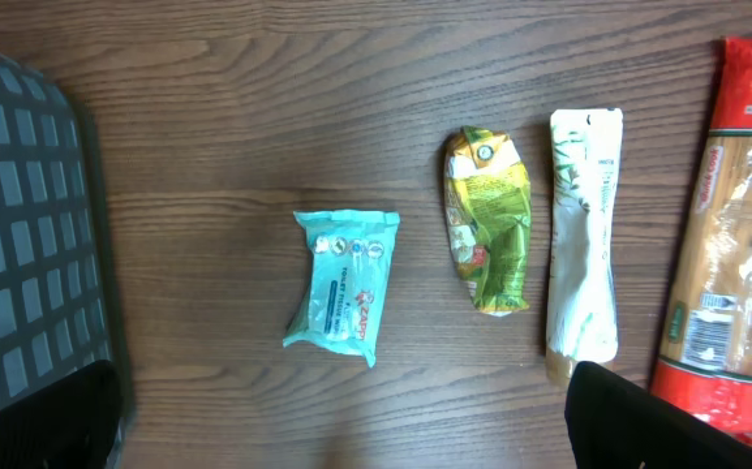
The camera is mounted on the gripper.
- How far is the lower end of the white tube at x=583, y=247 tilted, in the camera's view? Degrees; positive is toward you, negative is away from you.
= -12
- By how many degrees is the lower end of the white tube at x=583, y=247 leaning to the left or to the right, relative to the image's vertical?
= to the left by 1°
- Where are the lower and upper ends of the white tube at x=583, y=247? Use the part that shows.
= x=579, y=388 and x=586, y=107
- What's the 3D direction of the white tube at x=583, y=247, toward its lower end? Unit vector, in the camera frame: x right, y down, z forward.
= [0.05, 0.99, 0.16]
